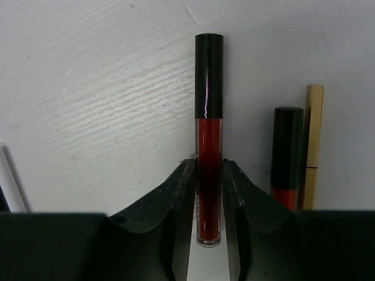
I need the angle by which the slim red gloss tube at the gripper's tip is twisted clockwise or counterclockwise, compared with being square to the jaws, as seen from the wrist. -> Clockwise by 1°.
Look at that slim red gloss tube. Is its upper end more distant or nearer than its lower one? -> Nearer.
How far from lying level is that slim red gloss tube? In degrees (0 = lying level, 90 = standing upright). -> 1°.
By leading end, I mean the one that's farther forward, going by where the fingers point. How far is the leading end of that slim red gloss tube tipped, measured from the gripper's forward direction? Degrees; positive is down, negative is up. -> -49
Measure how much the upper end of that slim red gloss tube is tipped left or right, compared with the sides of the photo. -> 0°.
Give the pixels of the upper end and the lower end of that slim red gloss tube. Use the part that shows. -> (x=209, y=33) and (x=209, y=247)
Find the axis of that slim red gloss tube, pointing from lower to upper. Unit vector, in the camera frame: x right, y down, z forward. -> [-0.01, -0.98, -0.20]
